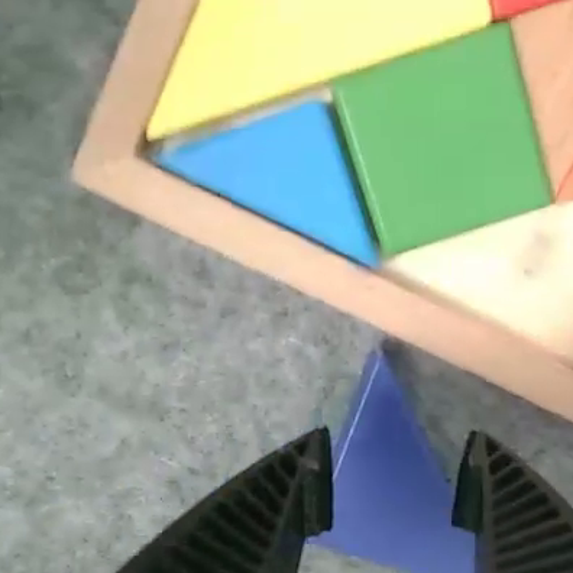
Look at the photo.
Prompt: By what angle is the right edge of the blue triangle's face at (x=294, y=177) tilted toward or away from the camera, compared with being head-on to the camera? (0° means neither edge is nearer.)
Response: 4 deg toward the camera

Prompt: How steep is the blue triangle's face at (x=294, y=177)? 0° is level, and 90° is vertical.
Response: 1 deg

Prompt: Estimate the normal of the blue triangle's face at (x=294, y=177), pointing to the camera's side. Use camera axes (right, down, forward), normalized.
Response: x=-0.07, y=0.14, z=-0.99

